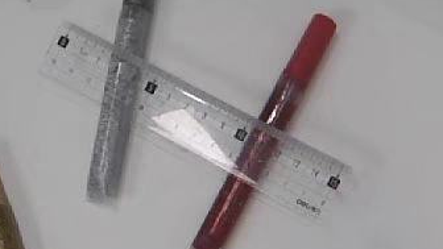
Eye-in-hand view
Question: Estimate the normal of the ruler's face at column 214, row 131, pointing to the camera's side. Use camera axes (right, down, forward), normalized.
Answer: (-0.20, -0.21, -0.96)

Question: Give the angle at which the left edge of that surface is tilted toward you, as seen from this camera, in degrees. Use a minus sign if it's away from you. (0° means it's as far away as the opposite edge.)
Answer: -12

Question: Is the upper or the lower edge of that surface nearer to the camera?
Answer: The lower edge.

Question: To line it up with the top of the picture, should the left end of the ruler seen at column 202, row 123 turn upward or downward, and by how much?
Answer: Turn it downward by 30°.

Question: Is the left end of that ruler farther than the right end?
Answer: Yes.

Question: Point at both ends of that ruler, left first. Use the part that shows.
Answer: column 53, row 37 and column 338, row 200

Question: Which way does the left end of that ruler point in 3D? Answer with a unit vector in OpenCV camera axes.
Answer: (-0.84, -0.46, 0.27)

